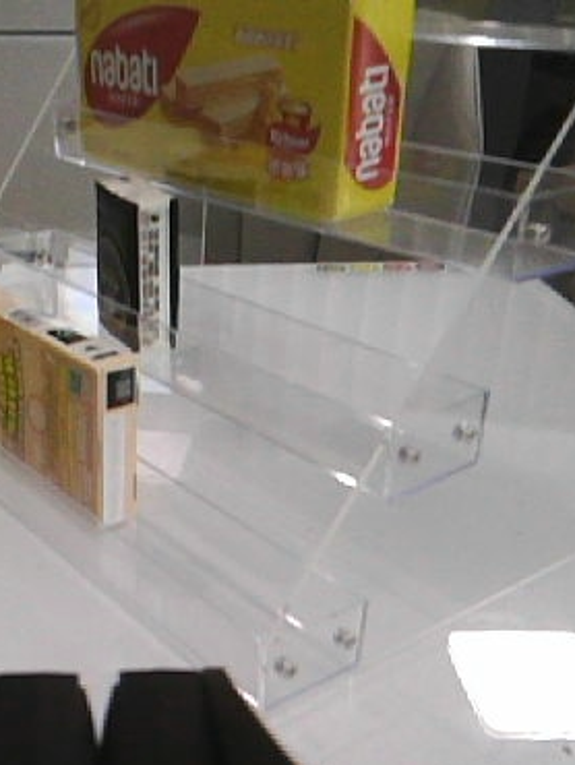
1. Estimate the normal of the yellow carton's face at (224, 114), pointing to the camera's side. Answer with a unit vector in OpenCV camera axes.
[-0.71, 0.26, -0.65]
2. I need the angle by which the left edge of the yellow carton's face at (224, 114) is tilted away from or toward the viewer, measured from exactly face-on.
49 degrees away.
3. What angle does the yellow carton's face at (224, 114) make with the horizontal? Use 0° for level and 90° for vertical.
88 degrees.
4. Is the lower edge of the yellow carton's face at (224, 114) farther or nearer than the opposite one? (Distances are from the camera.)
Farther.
